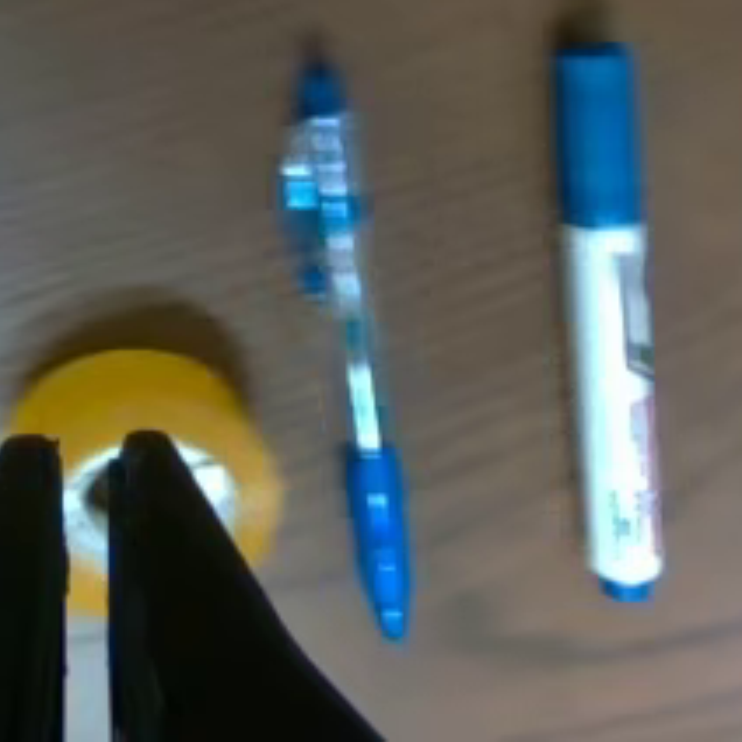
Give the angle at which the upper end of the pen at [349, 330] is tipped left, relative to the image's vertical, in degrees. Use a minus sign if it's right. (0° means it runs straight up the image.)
10
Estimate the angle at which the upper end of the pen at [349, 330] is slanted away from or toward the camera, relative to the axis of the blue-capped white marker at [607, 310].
0 deg.
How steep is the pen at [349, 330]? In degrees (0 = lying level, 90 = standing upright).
1 deg.
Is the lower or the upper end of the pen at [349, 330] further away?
The lower end.
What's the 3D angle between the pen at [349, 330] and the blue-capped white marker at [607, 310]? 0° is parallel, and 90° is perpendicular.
1 deg.
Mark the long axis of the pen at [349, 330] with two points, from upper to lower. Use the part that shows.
[299, 52] and [403, 638]
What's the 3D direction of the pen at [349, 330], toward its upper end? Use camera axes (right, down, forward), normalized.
x=-0.12, y=-0.84, z=-0.53
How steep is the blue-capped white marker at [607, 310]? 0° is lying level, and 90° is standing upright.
1 deg.
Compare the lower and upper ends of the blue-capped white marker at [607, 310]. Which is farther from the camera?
The lower end.
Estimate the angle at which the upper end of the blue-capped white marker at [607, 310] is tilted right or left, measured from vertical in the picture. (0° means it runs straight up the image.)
Left by 5 deg.
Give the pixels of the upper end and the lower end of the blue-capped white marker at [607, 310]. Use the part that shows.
[585, 42] and [631, 601]
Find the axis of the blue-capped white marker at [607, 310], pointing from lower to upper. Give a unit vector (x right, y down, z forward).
x=-0.11, y=-0.84, z=-0.53
